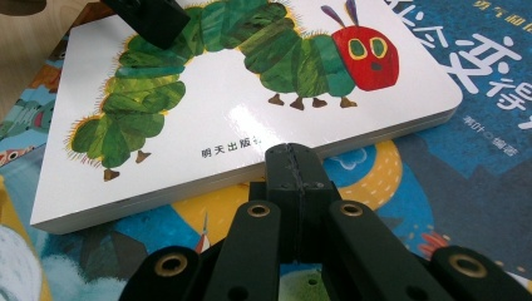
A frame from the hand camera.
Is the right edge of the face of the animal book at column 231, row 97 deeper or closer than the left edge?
closer
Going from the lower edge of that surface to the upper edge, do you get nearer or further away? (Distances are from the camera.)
further away
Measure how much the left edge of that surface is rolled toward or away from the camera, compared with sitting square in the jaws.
away by 7°
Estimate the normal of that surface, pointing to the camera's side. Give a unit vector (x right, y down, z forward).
x=-0.11, y=-0.50, z=-0.86
